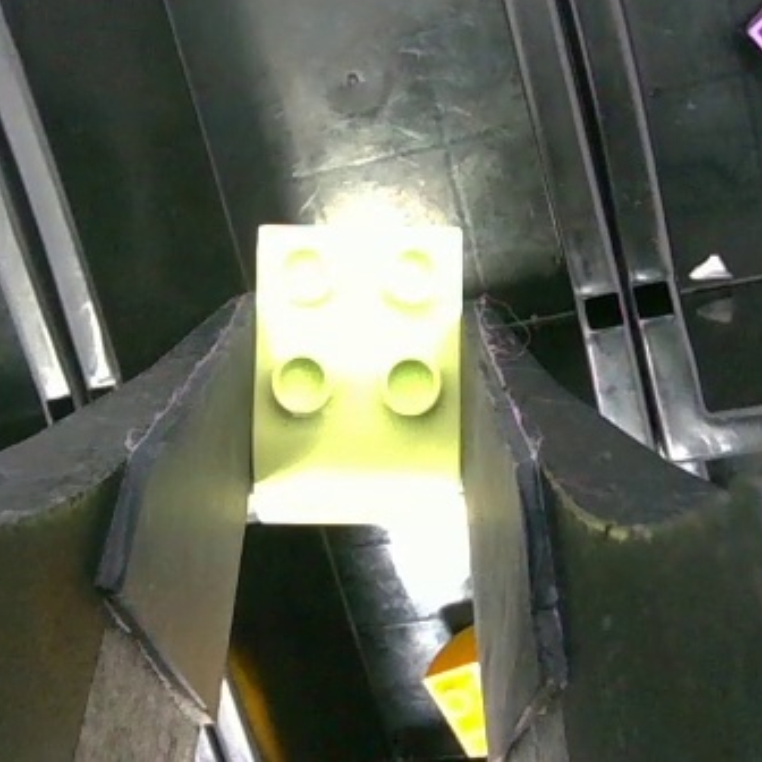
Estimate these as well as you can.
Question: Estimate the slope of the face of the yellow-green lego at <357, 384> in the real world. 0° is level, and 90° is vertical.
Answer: 24°

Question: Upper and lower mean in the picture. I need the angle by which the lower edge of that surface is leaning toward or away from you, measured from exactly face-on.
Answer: 3° away from me

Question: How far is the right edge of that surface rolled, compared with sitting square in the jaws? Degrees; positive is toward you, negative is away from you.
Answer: 2

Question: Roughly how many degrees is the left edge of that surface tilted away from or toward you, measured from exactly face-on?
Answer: 4° away from me

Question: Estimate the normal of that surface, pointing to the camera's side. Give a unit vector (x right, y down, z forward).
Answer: x=-0.05, y=0.04, z=-1.00

